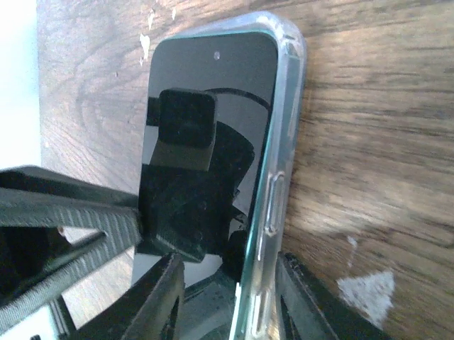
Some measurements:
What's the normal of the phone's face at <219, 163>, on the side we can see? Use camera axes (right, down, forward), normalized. (-0.64, 0.07, -0.77)
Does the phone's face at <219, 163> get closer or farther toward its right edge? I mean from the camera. Closer.
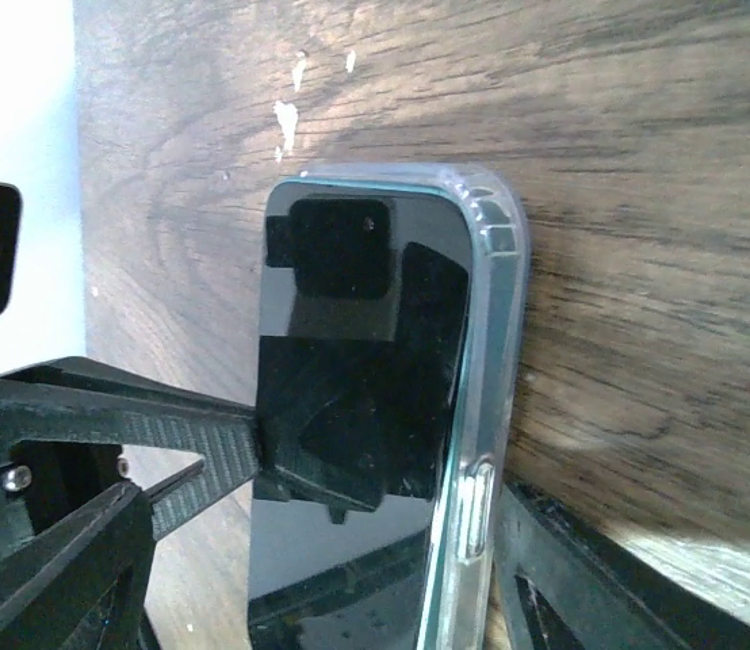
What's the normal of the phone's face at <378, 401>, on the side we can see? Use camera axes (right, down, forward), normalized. (-0.71, 0.10, -0.69)
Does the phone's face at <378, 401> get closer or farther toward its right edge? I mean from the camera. Closer.
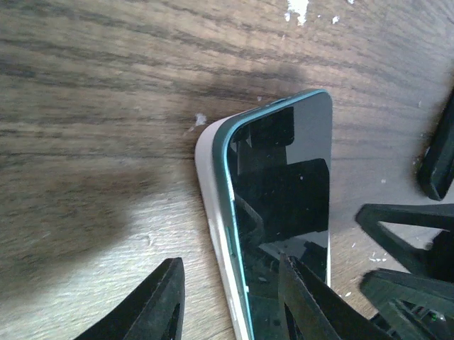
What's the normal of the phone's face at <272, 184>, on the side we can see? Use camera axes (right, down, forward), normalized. (0.64, 0.14, -0.76)
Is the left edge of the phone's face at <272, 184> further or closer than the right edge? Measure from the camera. Closer.
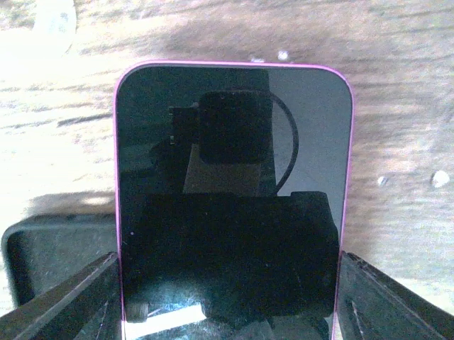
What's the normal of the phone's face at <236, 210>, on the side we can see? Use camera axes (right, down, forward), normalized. (-0.03, 0.11, -0.99)
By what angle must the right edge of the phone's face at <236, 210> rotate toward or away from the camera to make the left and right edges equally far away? 0 degrees.
